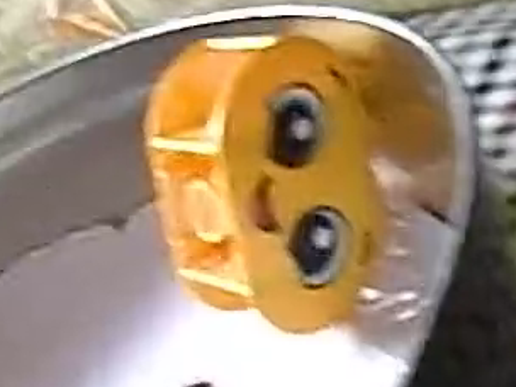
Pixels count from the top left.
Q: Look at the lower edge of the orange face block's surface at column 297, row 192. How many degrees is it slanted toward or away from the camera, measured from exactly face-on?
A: away by 7 deg
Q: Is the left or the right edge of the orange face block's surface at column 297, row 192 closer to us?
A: left
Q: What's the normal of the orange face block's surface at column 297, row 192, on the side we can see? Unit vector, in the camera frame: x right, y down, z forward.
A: x=0.51, y=0.10, z=-0.85
